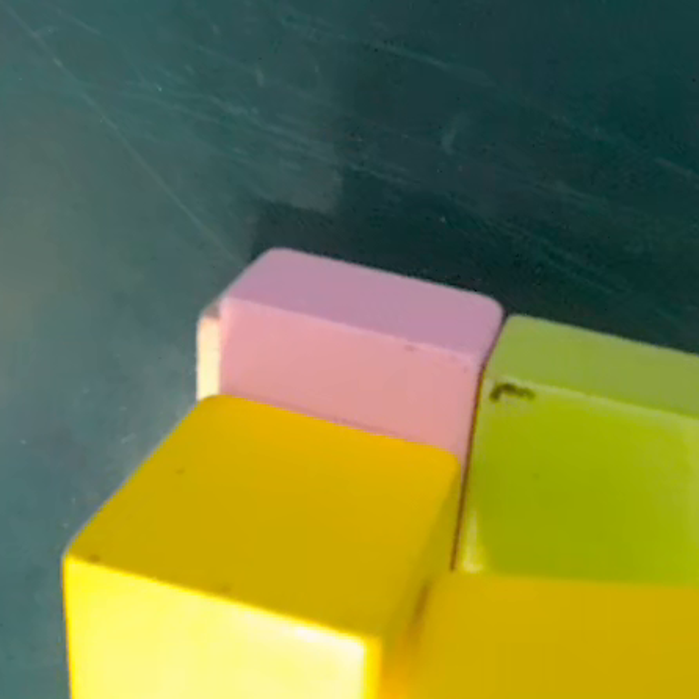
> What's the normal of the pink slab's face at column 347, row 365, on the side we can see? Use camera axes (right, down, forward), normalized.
x=-0.32, y=0.32, z=-0.89
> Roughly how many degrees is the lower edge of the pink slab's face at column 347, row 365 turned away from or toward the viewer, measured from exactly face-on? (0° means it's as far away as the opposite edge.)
21° away
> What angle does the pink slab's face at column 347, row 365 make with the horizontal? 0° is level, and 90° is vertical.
6°
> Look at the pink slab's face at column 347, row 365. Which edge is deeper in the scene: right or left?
left
